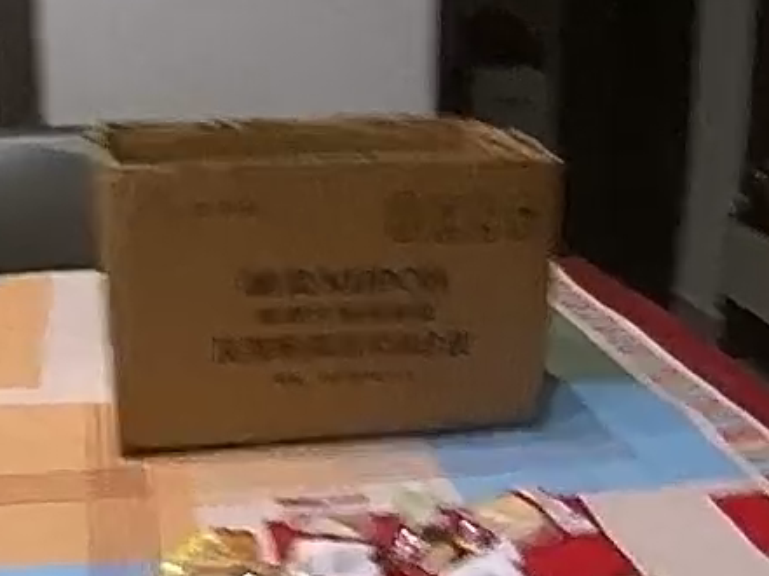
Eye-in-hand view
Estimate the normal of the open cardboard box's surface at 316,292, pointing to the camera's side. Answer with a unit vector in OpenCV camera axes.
(0.27, 0.32, -0.91)
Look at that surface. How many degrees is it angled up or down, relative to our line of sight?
19 deg down.
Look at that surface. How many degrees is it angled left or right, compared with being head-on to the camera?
13 deg right.
